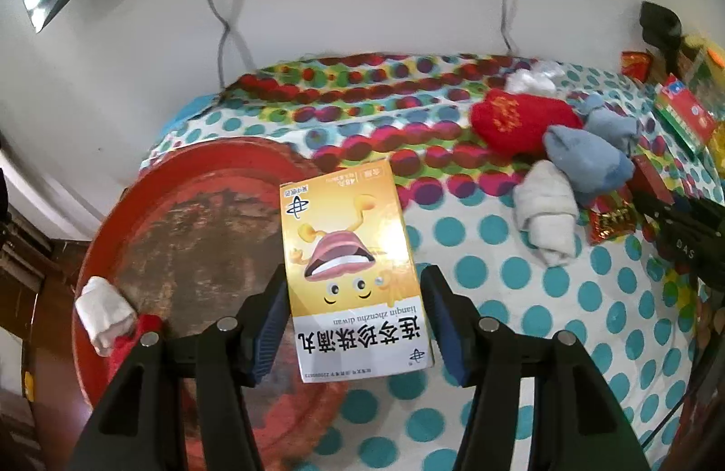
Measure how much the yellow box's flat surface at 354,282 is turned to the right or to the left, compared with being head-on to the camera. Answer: 13° left
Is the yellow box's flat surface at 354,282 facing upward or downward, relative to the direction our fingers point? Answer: Up
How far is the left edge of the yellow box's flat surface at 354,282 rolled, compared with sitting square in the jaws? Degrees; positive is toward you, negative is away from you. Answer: -13
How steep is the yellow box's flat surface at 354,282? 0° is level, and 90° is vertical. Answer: 14°
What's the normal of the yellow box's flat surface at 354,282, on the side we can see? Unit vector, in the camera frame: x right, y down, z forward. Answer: (-0.19, -0.21, -0.96)
